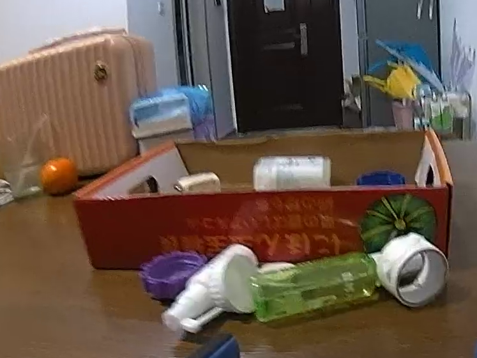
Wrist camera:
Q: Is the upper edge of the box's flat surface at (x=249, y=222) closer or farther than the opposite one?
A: closer
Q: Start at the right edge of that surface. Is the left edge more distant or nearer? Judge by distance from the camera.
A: more distant
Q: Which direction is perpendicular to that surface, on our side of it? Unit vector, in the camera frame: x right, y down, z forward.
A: (-0.31, 0.32, -0.90)
